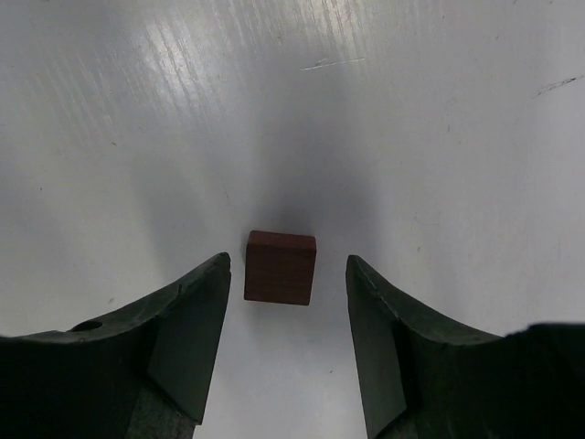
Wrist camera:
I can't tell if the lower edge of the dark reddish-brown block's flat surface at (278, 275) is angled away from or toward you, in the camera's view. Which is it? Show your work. Normal (right, down, forward): [-0.01, 0.35, -0.93]
Result: away from me
